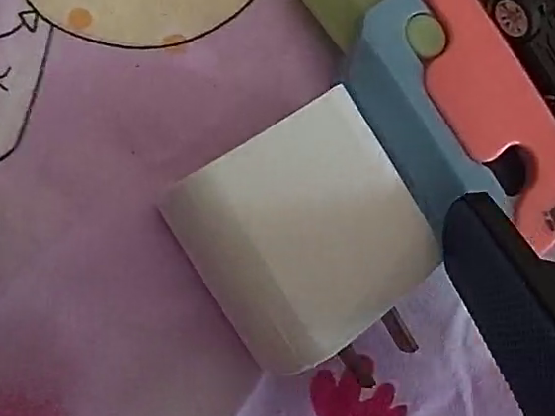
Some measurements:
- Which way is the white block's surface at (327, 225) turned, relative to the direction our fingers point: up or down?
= up
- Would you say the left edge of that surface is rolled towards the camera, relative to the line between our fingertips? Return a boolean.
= true
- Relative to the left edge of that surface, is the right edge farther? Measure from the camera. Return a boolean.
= true
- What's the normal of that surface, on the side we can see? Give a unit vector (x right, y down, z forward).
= [0.35, -0.08, -0.93]
